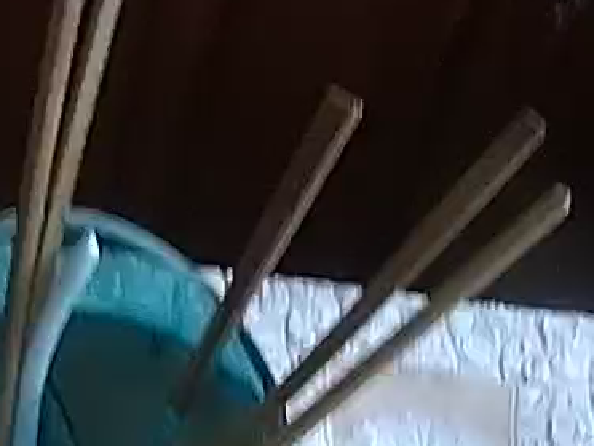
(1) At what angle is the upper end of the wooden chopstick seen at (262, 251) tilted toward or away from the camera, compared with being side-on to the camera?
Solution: Toward by 19 degrees.
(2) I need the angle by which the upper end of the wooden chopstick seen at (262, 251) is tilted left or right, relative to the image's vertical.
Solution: Right by 30 degrees.
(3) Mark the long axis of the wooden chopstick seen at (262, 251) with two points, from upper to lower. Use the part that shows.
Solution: (353, 94) and (173, 410)
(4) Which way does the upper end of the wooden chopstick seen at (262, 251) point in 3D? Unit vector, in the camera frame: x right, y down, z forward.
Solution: x=0.48, y=-0.83, z=-0.27
